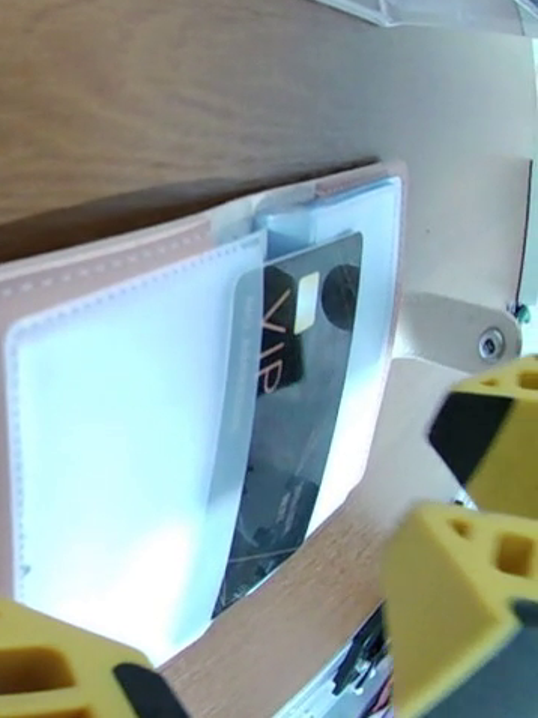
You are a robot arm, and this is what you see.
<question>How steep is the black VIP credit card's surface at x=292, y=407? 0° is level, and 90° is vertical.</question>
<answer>1 deg</answer>
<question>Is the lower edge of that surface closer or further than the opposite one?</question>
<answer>Further</answer>
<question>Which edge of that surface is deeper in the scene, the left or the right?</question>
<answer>Right</answer>
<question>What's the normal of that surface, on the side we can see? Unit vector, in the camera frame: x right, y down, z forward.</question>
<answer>x=0.83, y=0.29, z=-0.48</answer>
